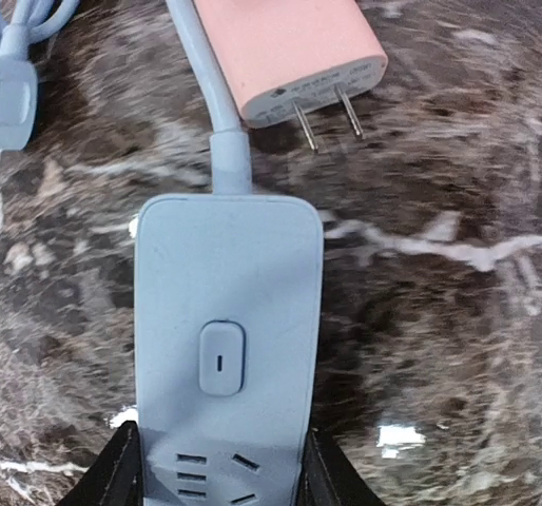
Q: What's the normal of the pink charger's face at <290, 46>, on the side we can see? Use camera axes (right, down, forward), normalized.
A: [-0.12, 0.10, -0.99]
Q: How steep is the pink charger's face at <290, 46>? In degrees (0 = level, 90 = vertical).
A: 3 degrees.
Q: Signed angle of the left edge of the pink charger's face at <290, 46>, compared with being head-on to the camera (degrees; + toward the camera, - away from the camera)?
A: -4
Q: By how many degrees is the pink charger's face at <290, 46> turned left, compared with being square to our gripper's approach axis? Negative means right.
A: 15
